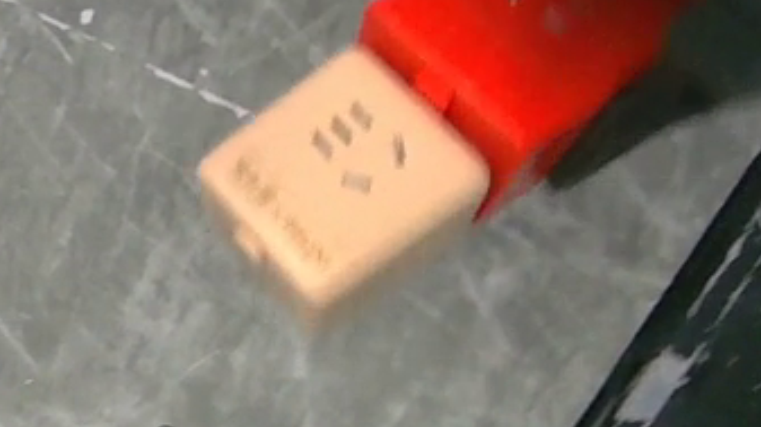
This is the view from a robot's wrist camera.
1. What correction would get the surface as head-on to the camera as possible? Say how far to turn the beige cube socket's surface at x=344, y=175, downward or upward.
turn it downward by 20 degrees
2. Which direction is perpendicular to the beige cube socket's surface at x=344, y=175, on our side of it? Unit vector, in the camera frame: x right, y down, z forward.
x=0.05, y=-0.31, z=-0.95
